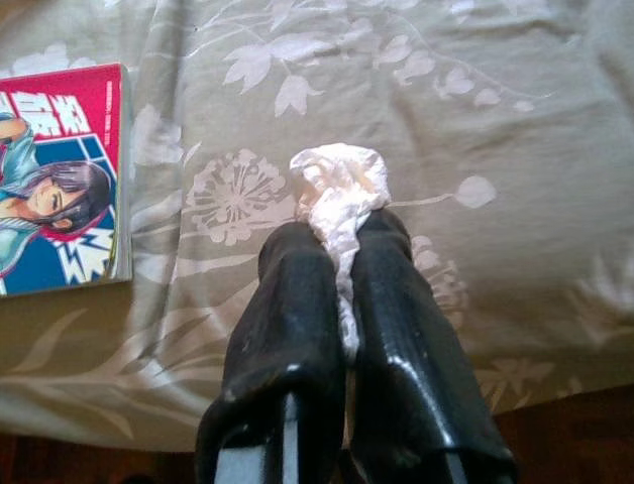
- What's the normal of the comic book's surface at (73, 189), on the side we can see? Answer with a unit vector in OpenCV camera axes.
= x=0.07, y=-0.31, z=-0.95
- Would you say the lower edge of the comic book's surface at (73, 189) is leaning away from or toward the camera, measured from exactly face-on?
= Toward.
